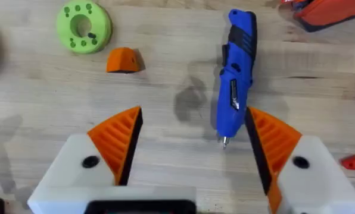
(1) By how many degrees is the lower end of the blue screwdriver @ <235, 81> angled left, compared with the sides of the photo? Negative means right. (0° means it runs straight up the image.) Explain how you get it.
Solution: Ends: lower <225, 148>; upper <246, 9>
Result: 8
